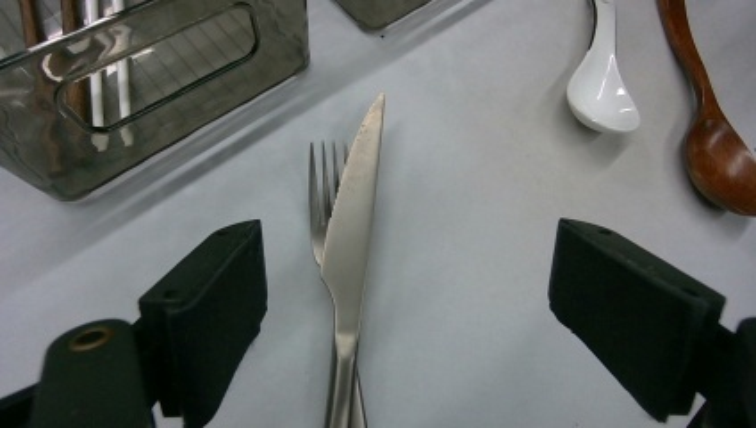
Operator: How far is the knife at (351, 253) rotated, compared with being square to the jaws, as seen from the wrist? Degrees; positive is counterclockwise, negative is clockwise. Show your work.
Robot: Ends: upper (368, 93); lower (334, 427)
Axis, lower to upper (right, down, forward): [0.08, -0.96, 0.26]
Fingers: [0.00, -0.30, 0.95]
Result: -6
